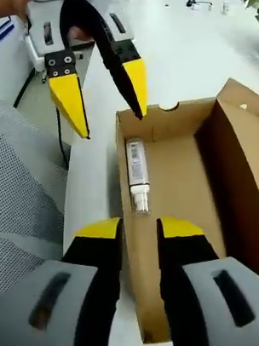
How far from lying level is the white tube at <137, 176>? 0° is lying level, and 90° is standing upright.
3°

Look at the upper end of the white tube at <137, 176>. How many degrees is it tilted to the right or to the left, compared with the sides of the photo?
to the left by 6°

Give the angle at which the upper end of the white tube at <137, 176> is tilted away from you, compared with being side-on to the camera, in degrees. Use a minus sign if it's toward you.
20

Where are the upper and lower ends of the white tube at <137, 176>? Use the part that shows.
<133, 138> and <142, 214>

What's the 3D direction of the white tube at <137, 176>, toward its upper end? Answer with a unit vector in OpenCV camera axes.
[-0.08, -0.94, 0.34]

